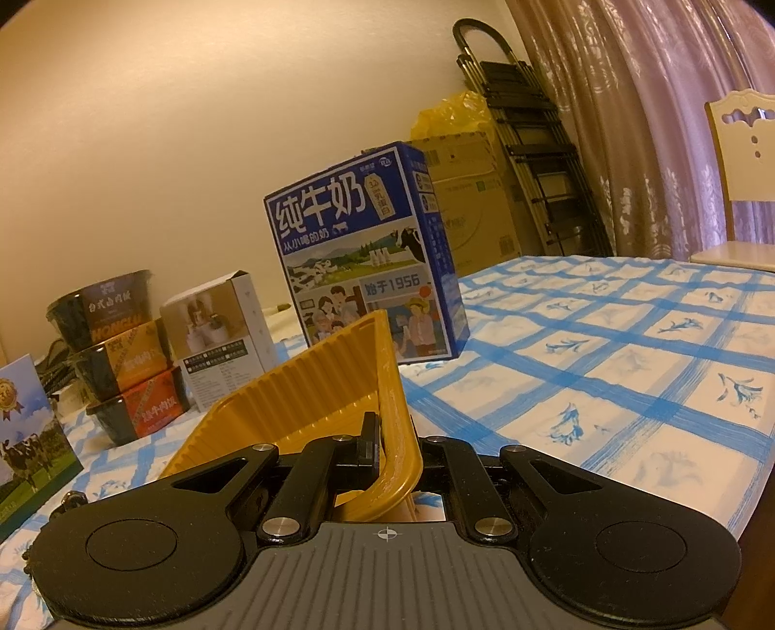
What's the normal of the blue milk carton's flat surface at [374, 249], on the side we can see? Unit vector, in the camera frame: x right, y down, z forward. x=-0.38, y=0.29, z=-0.88
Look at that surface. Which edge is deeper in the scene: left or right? the left edge
